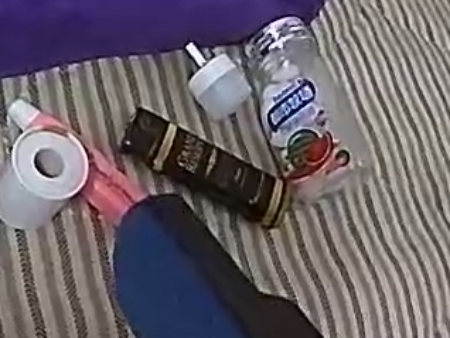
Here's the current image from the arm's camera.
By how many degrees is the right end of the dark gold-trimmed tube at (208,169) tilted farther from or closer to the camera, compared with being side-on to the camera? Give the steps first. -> Ends: right (287,212); left (127,127)
Axis, left to right (right, down, forward): [0.86, 0.45, 0.25]
Result: farther from the camera by 14 degrees
